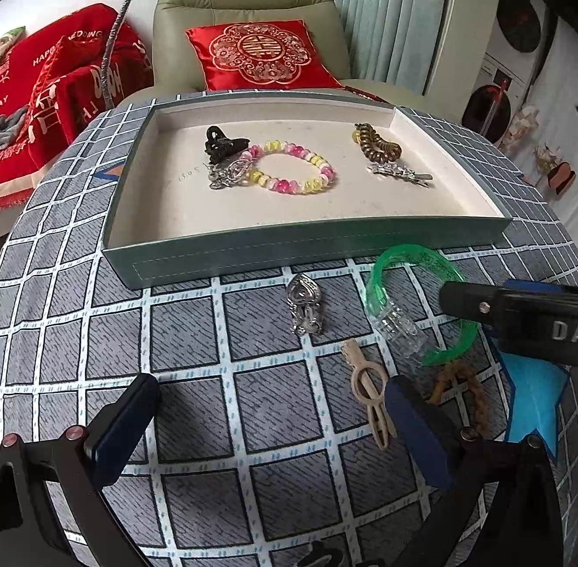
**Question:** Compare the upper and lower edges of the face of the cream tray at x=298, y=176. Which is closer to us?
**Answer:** lower

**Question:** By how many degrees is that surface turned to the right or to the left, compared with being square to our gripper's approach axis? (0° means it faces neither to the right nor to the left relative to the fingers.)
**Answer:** right by 3°

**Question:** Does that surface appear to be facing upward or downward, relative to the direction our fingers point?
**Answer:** up

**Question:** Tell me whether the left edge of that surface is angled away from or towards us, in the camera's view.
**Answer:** towards

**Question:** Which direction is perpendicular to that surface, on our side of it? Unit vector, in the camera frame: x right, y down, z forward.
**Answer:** x=0.11, y=-0.54, z=-0.83

